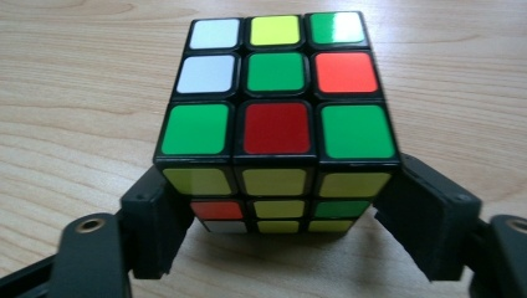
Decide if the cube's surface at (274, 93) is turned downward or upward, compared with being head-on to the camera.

Upward

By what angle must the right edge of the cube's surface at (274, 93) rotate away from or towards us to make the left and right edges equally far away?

Turn it 2° away from us

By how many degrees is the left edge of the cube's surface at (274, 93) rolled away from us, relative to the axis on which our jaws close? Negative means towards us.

4

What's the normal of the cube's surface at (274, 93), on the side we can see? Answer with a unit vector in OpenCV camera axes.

[-0.06, -0.49, -0.87]

